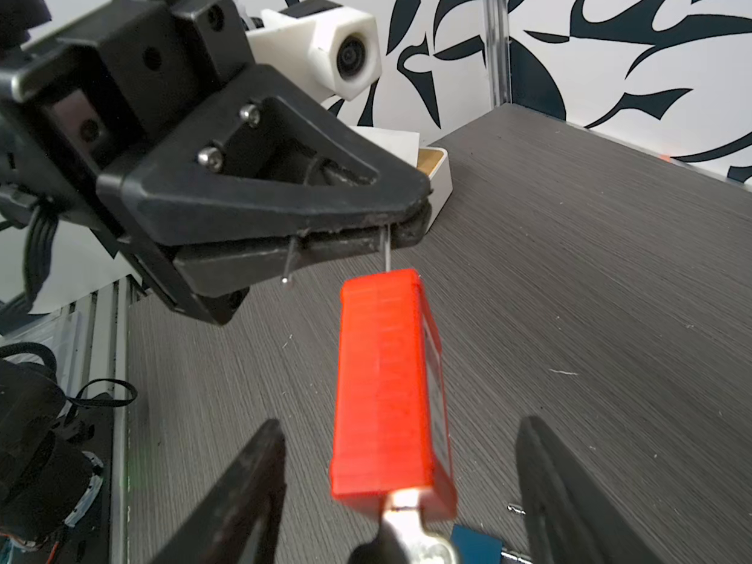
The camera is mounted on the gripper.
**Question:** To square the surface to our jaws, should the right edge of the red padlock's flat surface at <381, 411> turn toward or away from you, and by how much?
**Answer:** Turn it away from me by 16°

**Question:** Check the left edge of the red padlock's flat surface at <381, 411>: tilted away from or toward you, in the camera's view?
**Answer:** Away

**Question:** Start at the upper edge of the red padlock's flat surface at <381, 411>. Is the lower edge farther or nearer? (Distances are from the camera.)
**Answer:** Nearer

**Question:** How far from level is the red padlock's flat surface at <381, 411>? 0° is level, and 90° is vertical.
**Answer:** 10°

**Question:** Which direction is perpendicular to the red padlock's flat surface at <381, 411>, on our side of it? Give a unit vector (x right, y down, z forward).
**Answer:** (-0.33, -0.56, -0.76)

